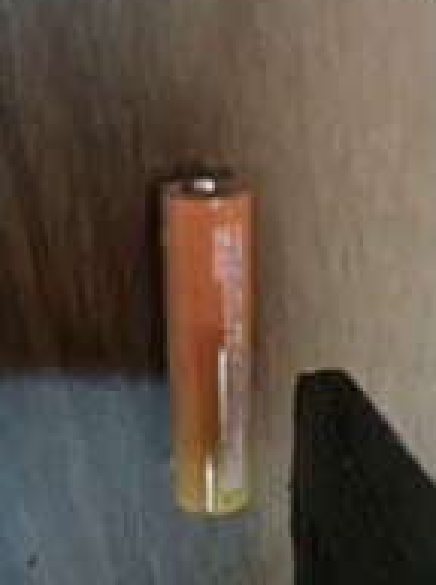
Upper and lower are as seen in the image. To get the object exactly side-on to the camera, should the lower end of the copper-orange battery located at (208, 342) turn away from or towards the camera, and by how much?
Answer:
turn it towards the camera by 27 deg
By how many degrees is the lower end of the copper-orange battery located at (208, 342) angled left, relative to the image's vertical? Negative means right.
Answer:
-1
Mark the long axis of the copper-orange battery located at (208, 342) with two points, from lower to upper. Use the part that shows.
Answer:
(210, 514) and (203, 171)
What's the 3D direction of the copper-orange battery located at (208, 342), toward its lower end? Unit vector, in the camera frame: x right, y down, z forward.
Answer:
x=0.03, y=0.92, z=0.39
